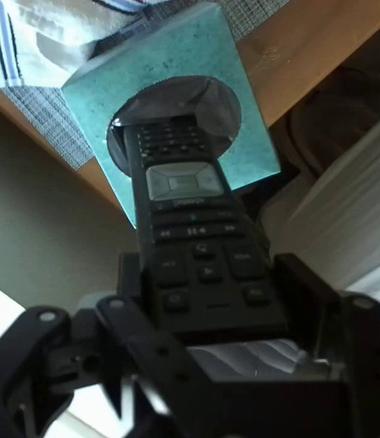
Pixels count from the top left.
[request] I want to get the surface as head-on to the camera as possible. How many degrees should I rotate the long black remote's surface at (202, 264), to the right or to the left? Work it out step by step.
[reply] Normal (right, down, forward): x=0.04, y=-0.80, z=-0.59
Result: Turn it 6 degrees to the left.
